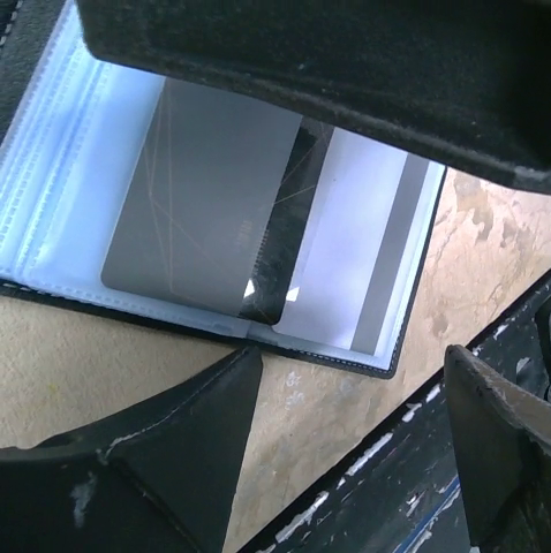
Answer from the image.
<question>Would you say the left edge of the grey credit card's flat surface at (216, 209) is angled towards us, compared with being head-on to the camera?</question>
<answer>Yes.</answer>
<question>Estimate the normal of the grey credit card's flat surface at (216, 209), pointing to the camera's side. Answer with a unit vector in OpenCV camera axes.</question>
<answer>(0.54, 0.10, -0.83)</answer>
